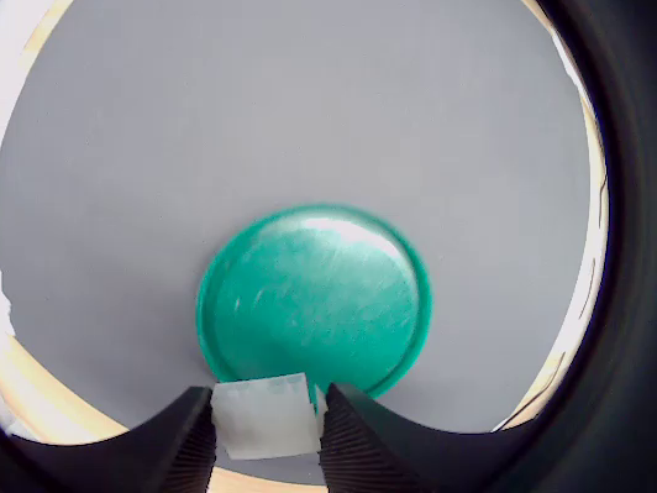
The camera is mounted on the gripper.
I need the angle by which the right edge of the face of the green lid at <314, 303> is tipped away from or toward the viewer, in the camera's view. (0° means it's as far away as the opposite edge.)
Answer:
away by 4 degrees
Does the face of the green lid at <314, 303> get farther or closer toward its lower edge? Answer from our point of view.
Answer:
farther
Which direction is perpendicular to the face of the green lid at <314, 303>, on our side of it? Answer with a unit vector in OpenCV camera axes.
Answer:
x=0.11, y=0.10, z=-0.99
